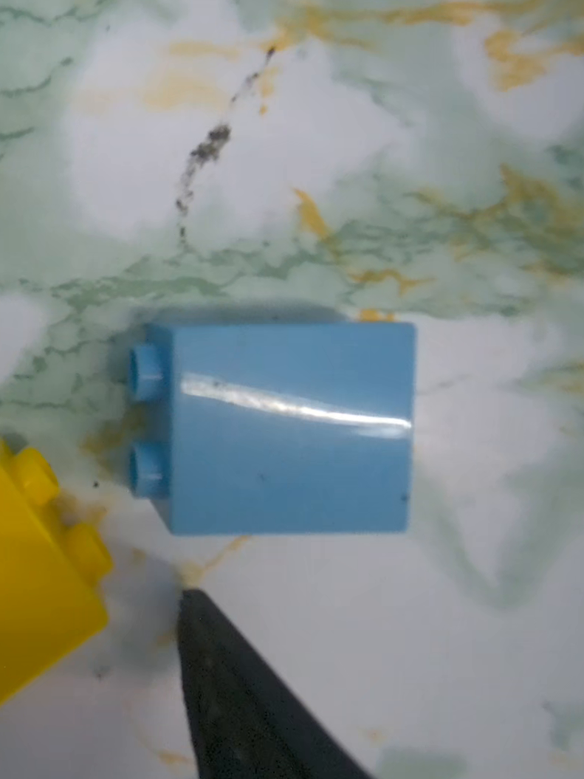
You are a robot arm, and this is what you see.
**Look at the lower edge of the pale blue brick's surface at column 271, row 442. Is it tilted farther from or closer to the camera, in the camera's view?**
farther from the camera

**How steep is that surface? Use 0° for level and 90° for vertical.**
2°

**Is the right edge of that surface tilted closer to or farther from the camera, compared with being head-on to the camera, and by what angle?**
farther from the camera by 26°

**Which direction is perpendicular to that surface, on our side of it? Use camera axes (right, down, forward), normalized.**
(0.46, 0.18, -0.87)

